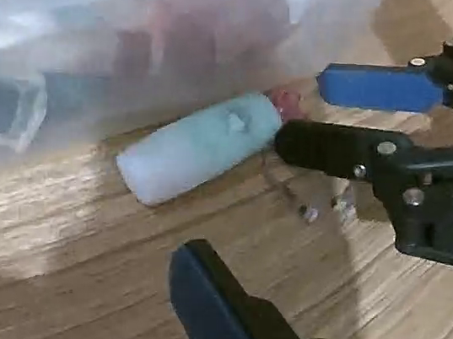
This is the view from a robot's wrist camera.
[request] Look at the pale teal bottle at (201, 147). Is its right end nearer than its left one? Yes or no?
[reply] No
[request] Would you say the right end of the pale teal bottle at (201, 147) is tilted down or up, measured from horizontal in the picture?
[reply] Up
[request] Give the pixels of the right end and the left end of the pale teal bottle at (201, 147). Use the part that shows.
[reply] (276, 107) and (125, 185)
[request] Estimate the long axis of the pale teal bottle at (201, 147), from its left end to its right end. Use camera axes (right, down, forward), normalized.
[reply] [0.71, -0.38, 0.59]
